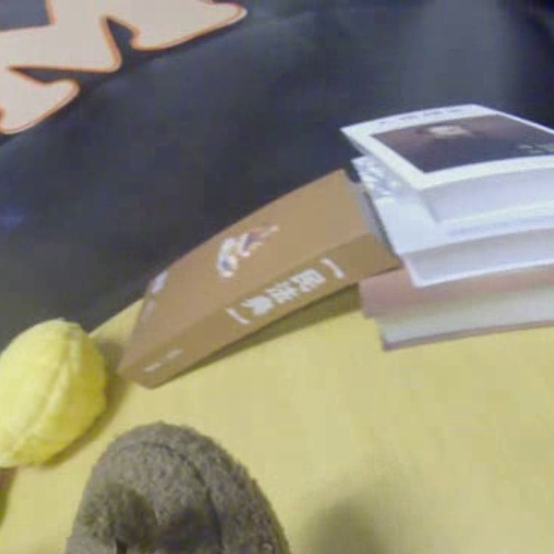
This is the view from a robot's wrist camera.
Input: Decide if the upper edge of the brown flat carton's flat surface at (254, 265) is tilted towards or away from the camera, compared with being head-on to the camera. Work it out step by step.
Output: Normal (right, down, forward): x=-0.63, y=-0.64, z=-0.44
Result: Away.
